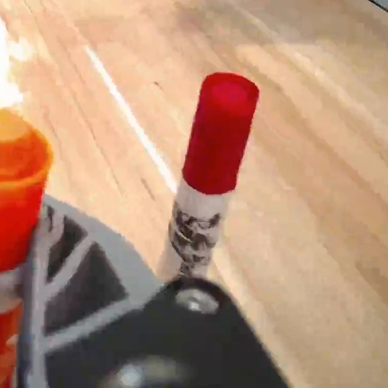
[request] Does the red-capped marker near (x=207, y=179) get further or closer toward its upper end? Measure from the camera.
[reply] closer
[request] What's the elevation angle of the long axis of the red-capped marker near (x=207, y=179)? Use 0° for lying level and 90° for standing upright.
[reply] 87°
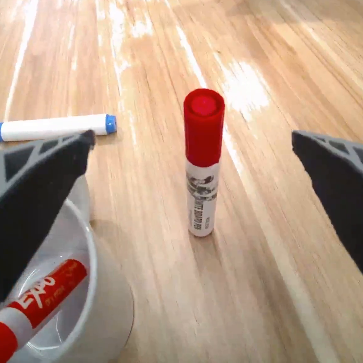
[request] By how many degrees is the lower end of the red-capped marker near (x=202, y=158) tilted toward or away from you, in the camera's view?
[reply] away from me by 60°
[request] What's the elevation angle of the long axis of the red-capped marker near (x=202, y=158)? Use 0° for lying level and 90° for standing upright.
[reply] 87°
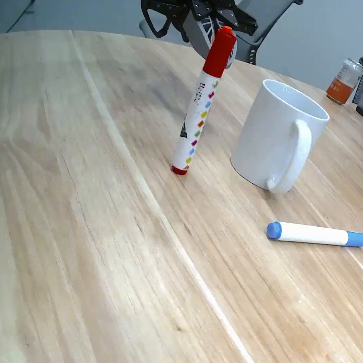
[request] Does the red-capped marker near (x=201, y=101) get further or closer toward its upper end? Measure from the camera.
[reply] closer
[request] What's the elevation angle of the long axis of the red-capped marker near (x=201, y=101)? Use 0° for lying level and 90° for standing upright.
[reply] 86°
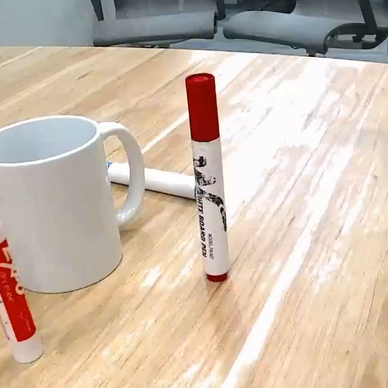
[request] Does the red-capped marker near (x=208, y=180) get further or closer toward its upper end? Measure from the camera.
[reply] closer
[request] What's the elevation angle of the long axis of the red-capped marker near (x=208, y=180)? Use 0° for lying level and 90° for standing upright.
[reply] 88°
